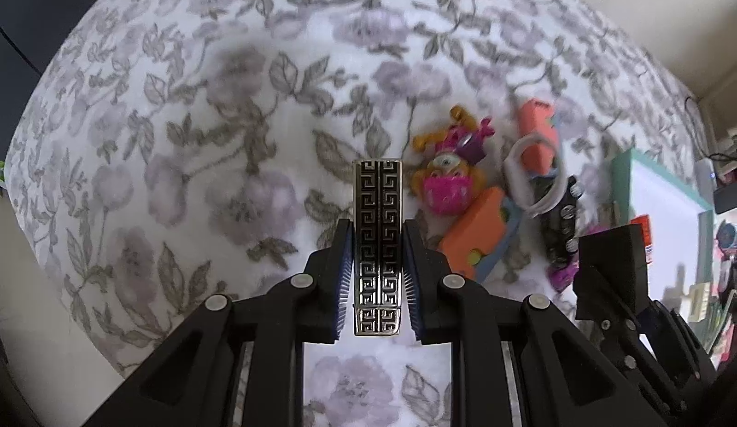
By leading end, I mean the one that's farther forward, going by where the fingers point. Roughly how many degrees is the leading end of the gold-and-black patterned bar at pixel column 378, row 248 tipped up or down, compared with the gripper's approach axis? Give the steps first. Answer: Ends: upper column 377, row 159; lower column 378, row 335
Axis, lower to upper (right, down, forward): [-0.01, -0.99, -0.10]
Fingers: [0.01, -0.46, 0.89]
Result: 68° up
